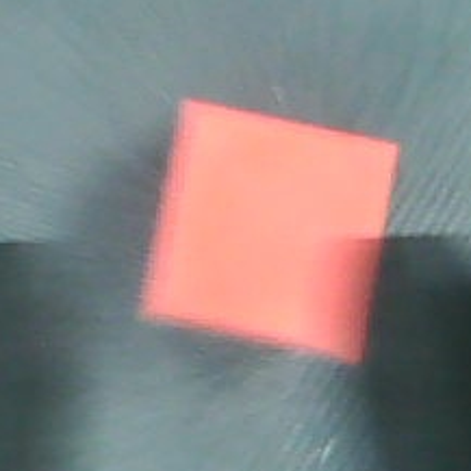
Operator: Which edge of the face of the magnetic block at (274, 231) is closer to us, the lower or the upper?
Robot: Upper
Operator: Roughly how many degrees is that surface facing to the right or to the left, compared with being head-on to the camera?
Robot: Right by 10°
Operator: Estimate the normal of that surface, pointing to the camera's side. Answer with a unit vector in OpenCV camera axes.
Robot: x=0.13, y=0.16, z=-0.98
